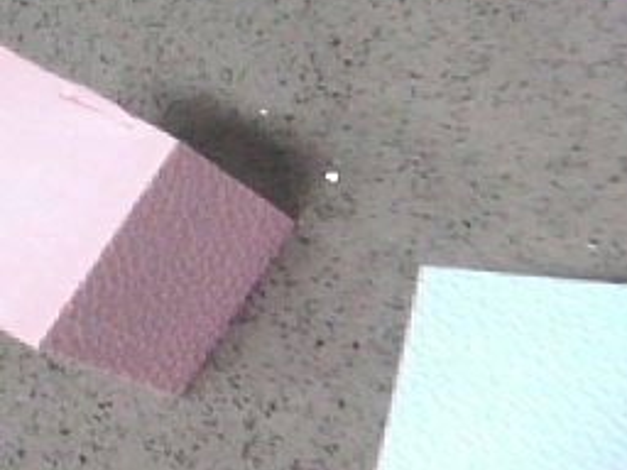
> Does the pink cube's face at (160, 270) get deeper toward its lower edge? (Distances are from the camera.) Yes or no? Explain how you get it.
Normal (right, down, forward): (0.74, 0.41, -0.53)
Result: Yes.
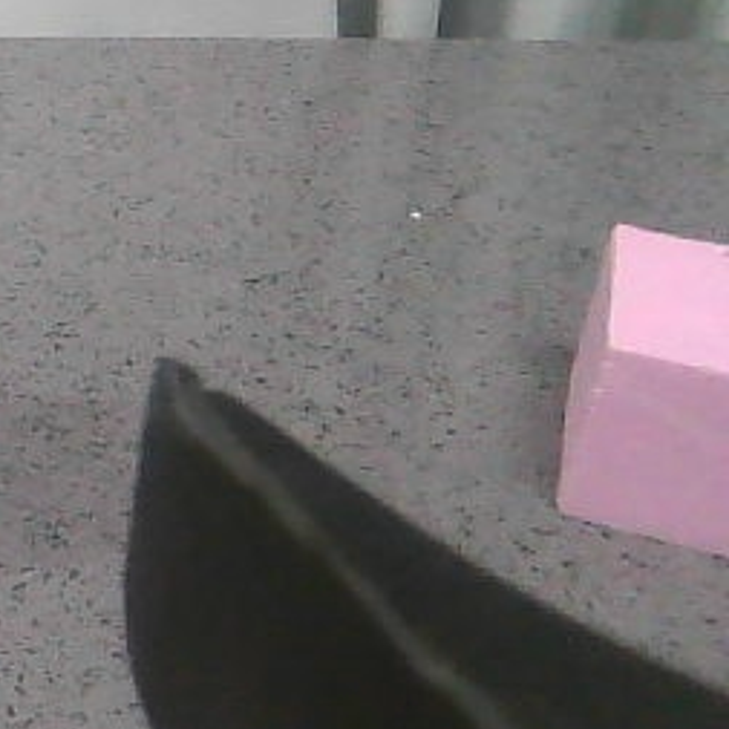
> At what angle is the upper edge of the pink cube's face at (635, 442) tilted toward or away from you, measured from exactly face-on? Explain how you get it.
Normal (right, down, forward): (-0.20, 0.59, -0.78)
Result: 39 degrees toward.
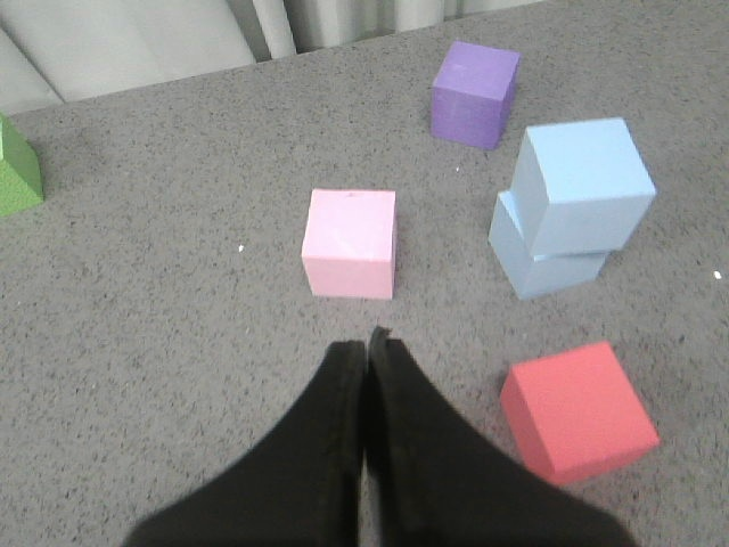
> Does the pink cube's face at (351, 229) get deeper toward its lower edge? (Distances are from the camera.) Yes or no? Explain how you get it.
Normal (right, down, forward): (-0.08, -0.50, -0.86)
Result: No.
